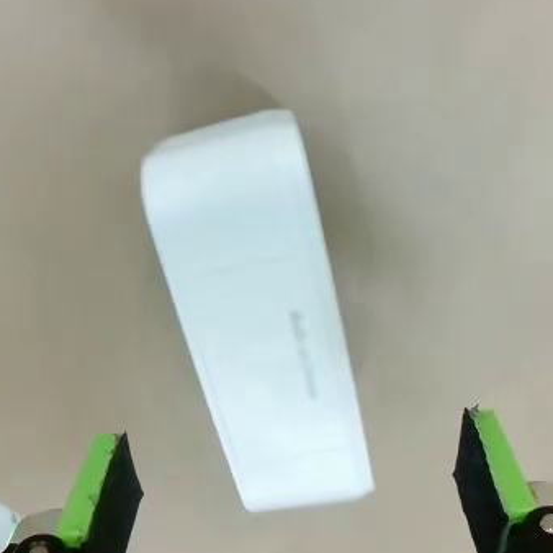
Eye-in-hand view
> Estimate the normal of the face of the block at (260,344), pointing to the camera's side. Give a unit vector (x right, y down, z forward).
x=0.01, y=0.36, z=-0.93
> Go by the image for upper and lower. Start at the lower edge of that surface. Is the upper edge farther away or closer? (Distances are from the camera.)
Closer.
